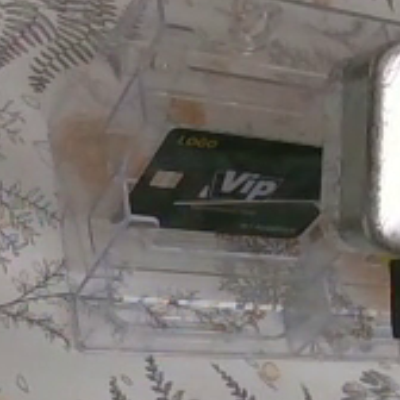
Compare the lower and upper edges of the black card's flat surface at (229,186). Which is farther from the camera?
the lower edge
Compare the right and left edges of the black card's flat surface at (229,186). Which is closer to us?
the left edge
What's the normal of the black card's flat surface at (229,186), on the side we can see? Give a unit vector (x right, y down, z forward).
x=0.28, y=0.76, z=-0.58
